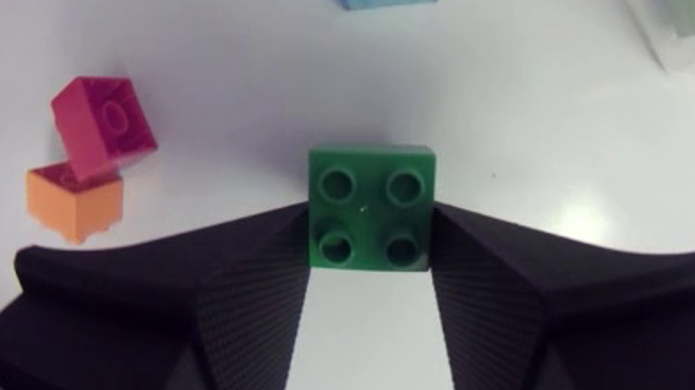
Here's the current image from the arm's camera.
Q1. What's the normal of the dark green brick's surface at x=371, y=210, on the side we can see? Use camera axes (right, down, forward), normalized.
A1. x=-0.09, y=0.27, z=-0.96

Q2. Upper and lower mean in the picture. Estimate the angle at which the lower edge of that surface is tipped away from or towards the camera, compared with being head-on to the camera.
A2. 18° away from the camera

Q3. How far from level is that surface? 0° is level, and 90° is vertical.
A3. 2°

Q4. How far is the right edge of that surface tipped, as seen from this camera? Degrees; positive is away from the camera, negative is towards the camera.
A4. -2

